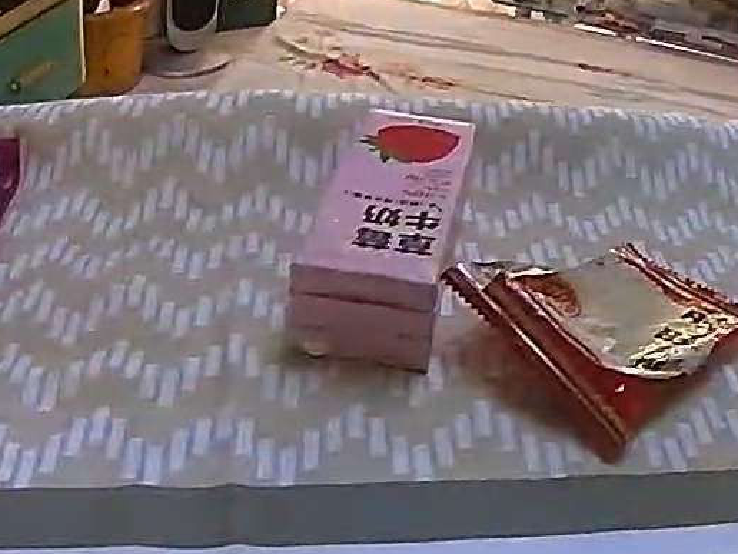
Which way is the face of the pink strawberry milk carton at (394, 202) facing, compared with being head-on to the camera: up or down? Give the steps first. Normal (right, down, forward): (0.04, -0.80, -0.59)
Result: up
